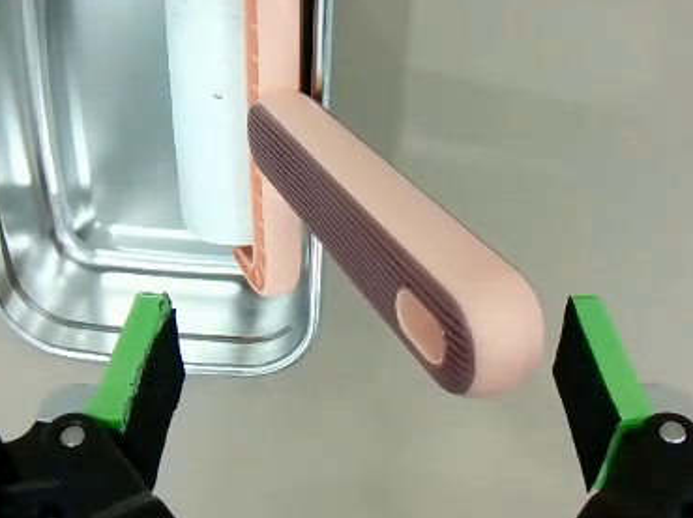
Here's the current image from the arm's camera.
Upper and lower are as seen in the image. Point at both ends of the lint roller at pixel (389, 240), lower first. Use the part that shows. (520, 381) and (260, 97)
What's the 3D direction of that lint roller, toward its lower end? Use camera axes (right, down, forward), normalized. (0.43, 0.54, -0.72)
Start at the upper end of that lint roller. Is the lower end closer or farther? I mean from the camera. Closer
